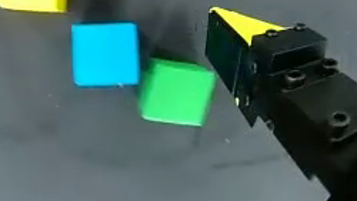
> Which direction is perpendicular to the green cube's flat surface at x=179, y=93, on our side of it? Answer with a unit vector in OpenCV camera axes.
(0.19, 0.28, -0.94)
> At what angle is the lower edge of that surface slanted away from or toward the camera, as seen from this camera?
15° away from the camera
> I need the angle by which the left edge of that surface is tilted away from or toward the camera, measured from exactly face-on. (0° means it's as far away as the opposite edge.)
12° toward the camera
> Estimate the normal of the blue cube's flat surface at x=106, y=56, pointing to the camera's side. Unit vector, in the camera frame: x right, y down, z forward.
(0.17, 0.25, -0.95)
